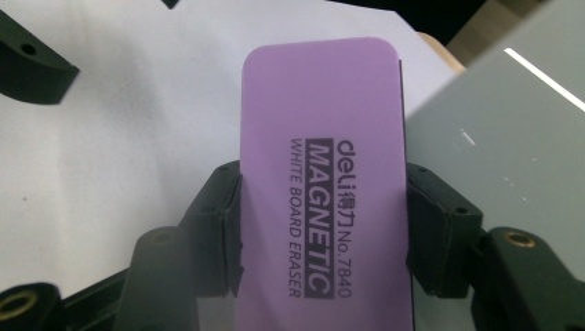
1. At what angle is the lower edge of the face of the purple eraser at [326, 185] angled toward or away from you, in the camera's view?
5° toward
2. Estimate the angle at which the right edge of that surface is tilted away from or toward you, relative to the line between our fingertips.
9° toward
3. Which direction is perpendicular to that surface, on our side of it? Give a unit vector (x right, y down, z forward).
[-0.15, -0.15, -0.98]
